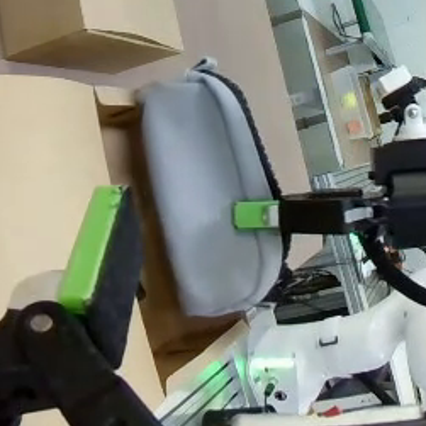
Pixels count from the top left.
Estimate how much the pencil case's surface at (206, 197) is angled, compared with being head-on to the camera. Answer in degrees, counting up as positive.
0

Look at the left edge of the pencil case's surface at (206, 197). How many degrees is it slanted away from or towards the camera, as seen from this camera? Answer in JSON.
{"direction": "towards", "degrees": 4}

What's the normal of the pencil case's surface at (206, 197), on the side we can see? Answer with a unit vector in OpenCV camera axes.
(0.09, 0.02, -1.00)

